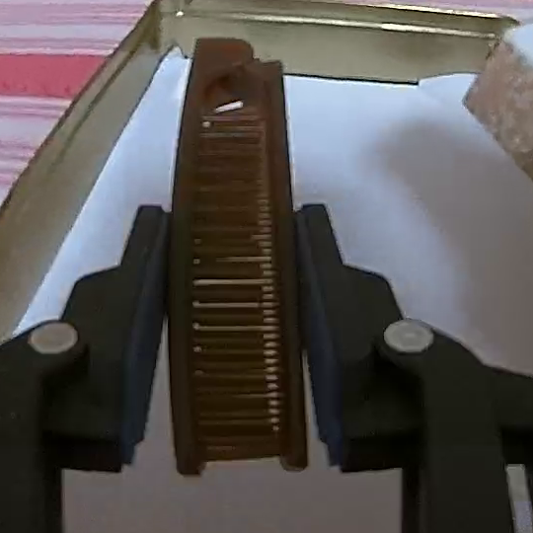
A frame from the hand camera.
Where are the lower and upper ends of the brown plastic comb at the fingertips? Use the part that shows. (239, 473) and (228, 38)
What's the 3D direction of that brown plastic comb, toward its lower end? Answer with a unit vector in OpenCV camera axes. (0.05, 0.92, -0.39)
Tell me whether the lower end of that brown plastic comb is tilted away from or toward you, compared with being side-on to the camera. Toward me.
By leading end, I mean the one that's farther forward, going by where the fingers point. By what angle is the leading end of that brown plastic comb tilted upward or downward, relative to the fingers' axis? Upward by 33°.
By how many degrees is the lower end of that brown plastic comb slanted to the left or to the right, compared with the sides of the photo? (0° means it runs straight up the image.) To the right by 1°.
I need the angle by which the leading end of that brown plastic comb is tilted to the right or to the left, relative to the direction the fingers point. To the left by 1°.
